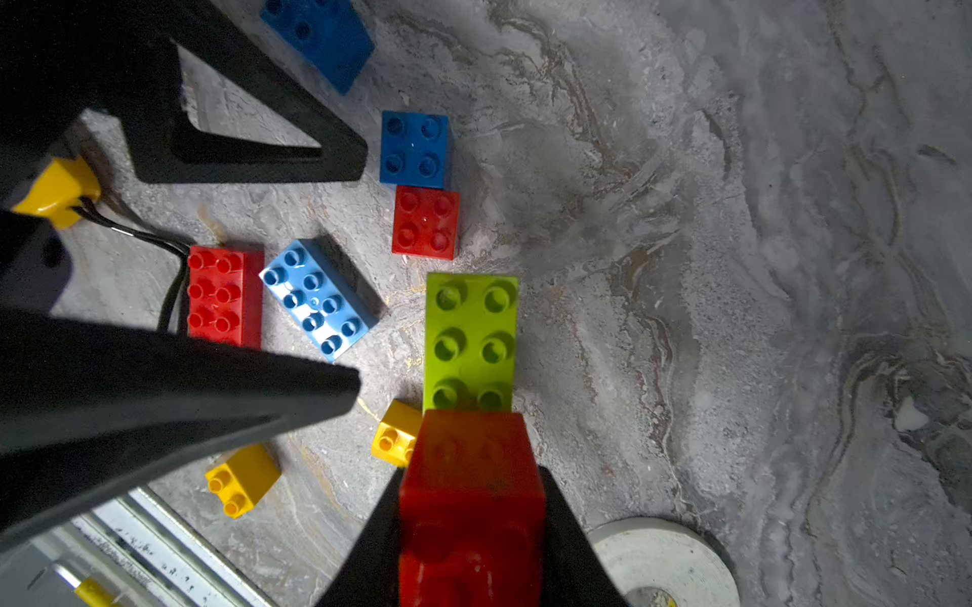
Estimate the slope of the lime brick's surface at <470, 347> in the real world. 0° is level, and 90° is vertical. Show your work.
Normal (right, down, forward): (-0.04, 0.05, -1.00)
Up: (0.01, 0.17, -0.99)
Result: 7°
